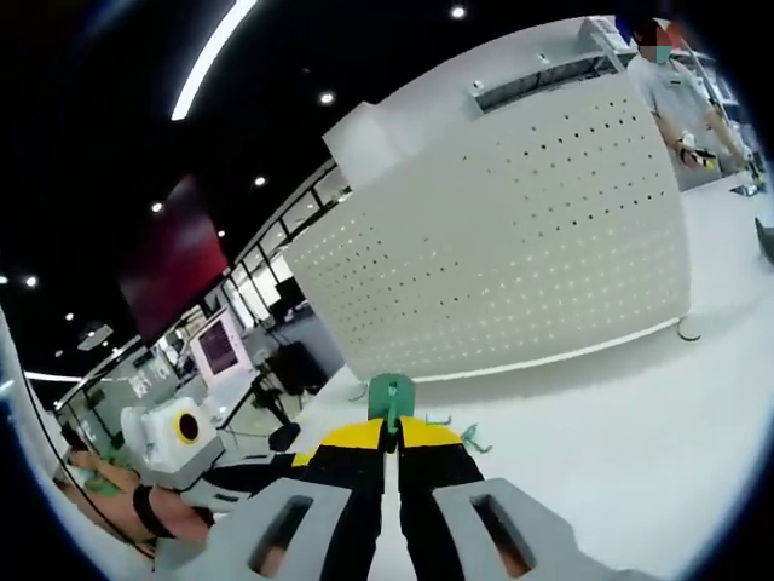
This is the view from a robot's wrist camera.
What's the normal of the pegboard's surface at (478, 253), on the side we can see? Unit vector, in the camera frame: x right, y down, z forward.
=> (-0.46, 0.42, -0.78)
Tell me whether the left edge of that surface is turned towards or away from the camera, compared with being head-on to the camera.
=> Away.
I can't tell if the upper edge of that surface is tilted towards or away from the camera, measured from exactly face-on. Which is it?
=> Towards.
